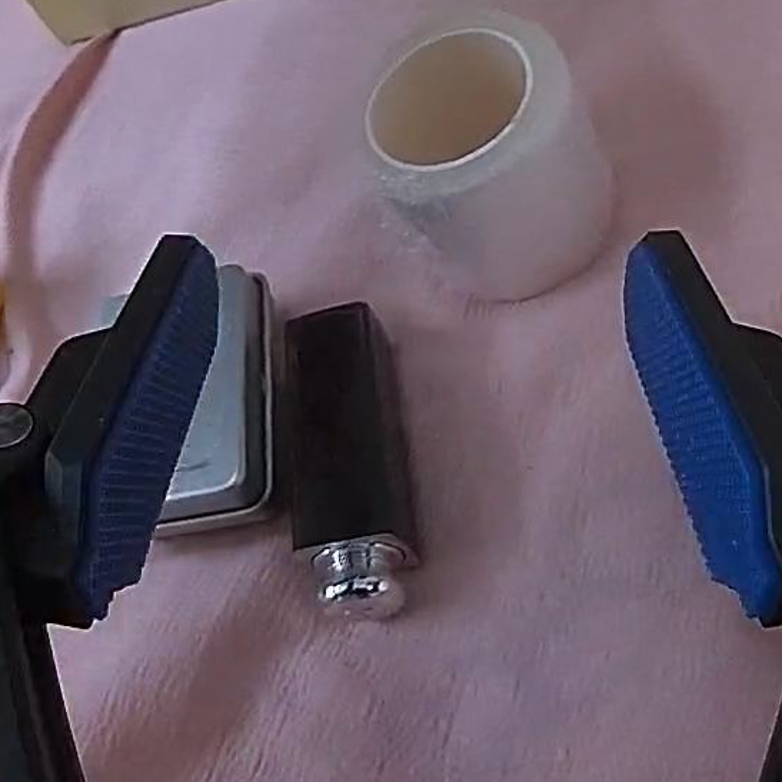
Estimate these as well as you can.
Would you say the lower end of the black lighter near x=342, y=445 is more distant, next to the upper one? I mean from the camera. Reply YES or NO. NO
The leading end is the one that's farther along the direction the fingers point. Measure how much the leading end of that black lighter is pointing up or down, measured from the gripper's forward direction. 21° up.
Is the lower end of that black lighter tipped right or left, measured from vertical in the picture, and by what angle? 5° right.
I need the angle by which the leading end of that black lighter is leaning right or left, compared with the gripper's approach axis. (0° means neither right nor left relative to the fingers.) 8° left.
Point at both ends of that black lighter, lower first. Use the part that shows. x=357, y=584 and x=330, y=305
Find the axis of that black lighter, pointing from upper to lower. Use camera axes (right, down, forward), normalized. x=0.11, y=0.86, z=-0.50
